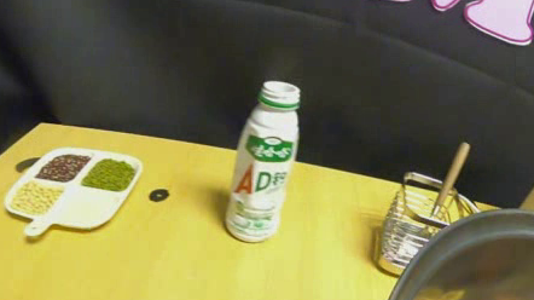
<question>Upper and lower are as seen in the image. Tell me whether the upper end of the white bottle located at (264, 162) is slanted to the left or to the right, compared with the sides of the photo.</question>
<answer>right</answer>
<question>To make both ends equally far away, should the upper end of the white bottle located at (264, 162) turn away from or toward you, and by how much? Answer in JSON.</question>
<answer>{"turn": "away", "degrees": 24}</answer>
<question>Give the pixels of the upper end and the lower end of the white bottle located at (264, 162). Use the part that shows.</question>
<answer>(282, 81) and (248, 243)</answer>
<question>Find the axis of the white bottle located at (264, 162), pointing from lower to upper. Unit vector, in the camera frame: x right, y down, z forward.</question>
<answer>(0.17, -0.92, -0.35)</answer>
